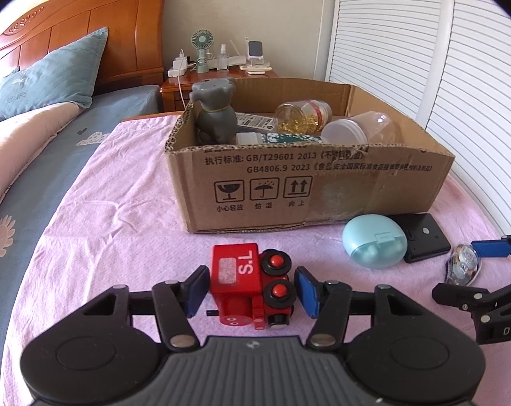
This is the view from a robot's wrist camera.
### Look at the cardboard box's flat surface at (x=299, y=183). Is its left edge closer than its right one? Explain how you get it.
Normal (right, down, forward): x=0.12, y=0.66, z=-0.74
Result: yep

